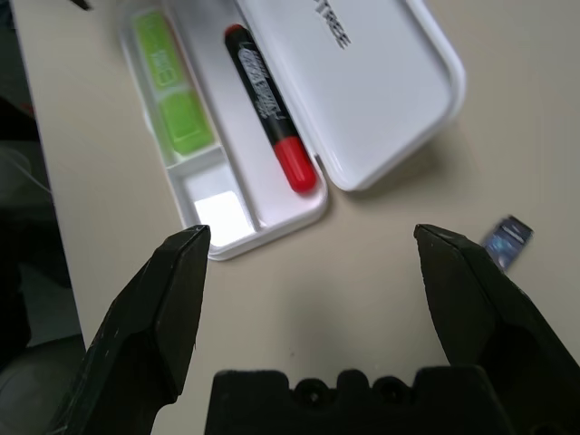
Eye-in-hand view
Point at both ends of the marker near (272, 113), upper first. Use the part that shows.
(233, 25) and (308, 192)
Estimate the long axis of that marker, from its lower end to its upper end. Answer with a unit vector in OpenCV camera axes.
(-0.38, -0.90, 0.23)
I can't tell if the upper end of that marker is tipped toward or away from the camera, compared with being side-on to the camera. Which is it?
Away.
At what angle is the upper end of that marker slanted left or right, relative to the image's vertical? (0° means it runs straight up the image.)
Left by 24 degrees.
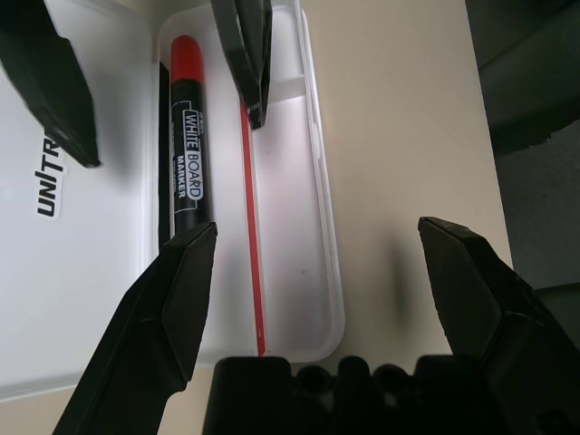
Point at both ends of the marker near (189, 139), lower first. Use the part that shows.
(193, 232) and (185, 35)
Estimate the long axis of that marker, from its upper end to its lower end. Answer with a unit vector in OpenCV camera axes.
(0.11, 0.96, -0.24)
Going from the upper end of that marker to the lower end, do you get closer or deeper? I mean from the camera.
Closer.
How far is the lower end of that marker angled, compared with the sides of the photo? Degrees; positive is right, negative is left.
2
